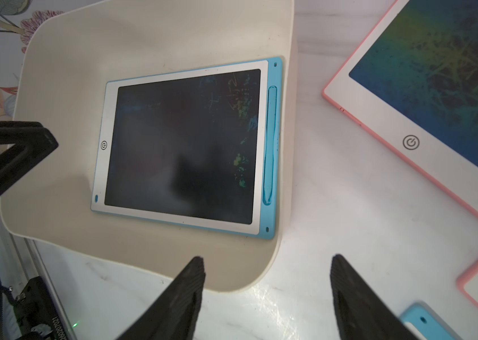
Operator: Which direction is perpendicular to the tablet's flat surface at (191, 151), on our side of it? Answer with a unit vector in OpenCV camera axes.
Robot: (-0.42, -0.04, -0.91)
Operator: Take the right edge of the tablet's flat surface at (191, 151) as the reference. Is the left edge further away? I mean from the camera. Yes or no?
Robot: Yes
